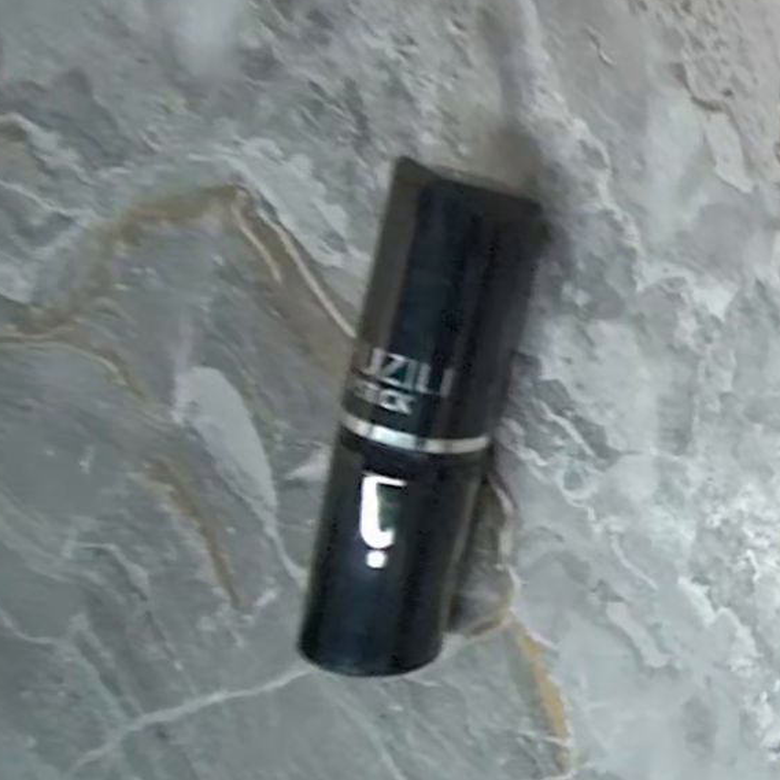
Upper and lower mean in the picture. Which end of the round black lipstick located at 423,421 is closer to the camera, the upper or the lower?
the upper end
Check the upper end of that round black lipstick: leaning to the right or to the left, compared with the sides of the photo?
to the right
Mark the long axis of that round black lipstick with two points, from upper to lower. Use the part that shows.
466,175 and 378,677
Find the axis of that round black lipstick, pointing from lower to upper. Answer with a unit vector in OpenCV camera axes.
x=0.15, y=-0.95, z=-0.29
